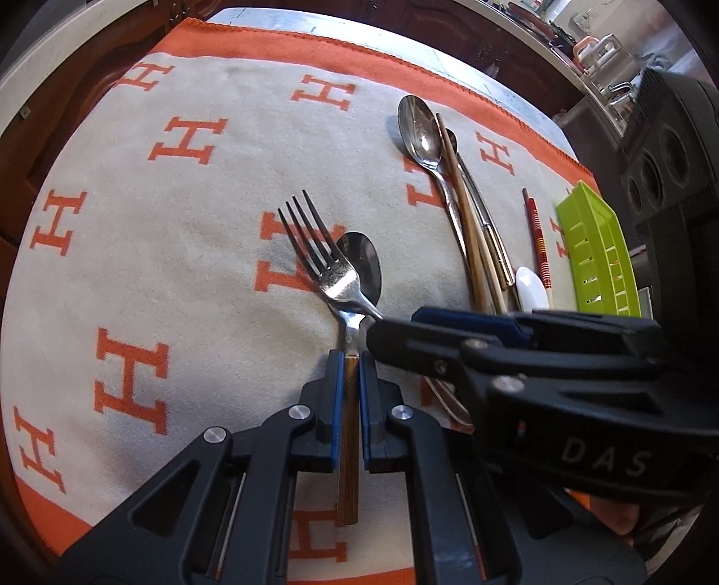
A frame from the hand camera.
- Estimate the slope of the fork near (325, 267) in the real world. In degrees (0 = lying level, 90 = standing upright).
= 6 degrees
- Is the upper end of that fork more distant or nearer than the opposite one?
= more distant
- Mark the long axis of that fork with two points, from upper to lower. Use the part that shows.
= (276, 209) and (375, 324)
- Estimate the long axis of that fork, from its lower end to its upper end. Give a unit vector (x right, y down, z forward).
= (-0.66, -0.75, 0.10)
